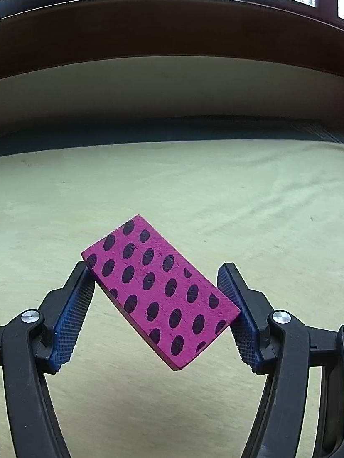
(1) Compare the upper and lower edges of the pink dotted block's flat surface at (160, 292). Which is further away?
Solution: upper
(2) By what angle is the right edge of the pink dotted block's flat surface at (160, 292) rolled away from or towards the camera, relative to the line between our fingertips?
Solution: towards by 5°
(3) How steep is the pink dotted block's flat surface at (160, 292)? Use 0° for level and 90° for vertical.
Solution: 14°
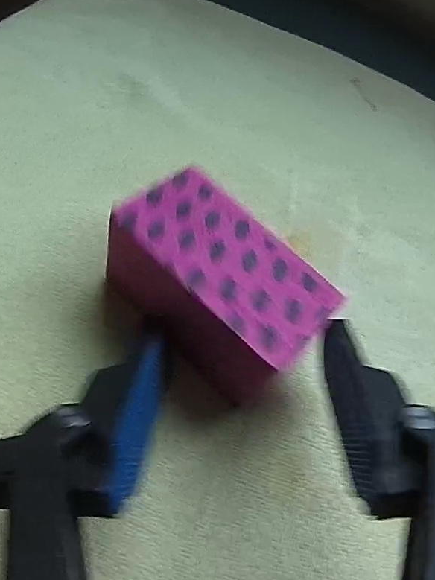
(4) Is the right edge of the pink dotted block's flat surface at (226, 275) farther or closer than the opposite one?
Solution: farther
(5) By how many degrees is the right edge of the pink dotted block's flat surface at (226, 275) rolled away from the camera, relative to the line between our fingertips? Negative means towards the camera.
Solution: 14
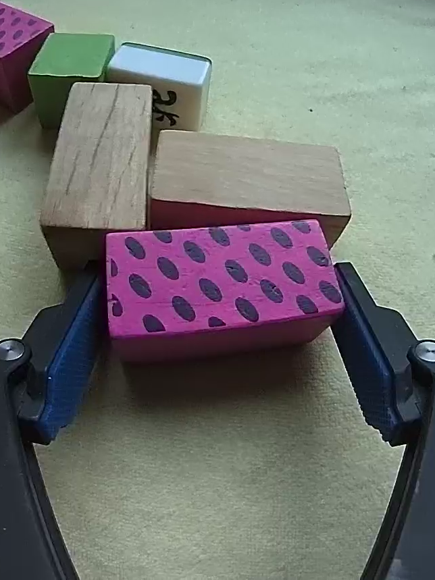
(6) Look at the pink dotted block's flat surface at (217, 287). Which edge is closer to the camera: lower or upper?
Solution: lower
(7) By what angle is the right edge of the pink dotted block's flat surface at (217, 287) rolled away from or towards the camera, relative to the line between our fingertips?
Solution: away by 6°
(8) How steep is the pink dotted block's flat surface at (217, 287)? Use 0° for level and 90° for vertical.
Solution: 0°
